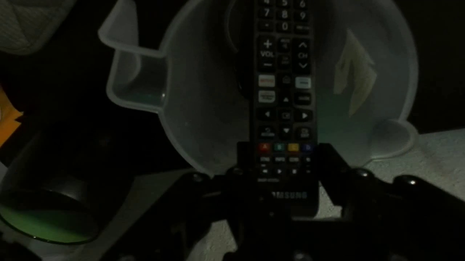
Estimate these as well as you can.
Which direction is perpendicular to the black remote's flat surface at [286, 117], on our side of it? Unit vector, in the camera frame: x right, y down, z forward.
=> (0.13, -0.17, -0.98)
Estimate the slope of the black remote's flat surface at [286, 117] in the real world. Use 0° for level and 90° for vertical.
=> 51°
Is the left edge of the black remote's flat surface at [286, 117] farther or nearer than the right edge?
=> nearer
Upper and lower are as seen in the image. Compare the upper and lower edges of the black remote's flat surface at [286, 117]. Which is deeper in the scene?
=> upper
